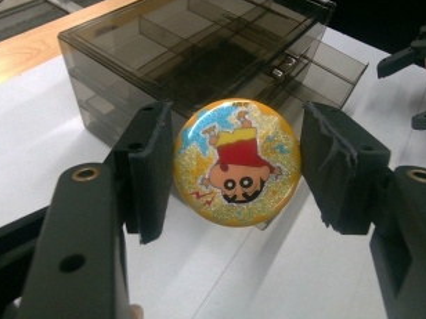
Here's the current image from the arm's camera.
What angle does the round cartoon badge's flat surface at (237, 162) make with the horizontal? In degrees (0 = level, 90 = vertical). 36 deg
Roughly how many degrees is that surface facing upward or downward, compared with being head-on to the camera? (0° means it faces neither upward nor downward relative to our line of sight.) 2 deg up
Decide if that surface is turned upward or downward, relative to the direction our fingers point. Up
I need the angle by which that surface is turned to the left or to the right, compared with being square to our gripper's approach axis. 1 deg right
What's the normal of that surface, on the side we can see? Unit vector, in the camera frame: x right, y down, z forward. (0.00, -0.04, -1.00)
